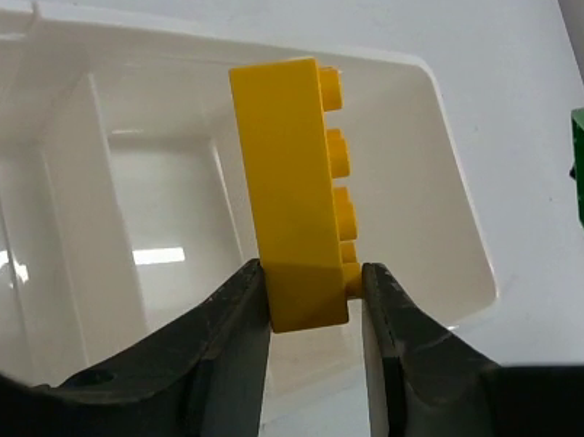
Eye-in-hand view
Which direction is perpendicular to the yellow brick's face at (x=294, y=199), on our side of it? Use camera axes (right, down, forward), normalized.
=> [-0.07, 0.22, -0.97]
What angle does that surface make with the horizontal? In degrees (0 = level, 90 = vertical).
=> 51 deg
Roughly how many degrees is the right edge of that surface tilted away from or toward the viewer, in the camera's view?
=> 4 deg toward
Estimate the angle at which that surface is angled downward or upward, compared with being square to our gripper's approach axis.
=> 39 deg up
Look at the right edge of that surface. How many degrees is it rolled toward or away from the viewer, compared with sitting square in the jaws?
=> 1 deg away
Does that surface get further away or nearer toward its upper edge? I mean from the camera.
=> nearer
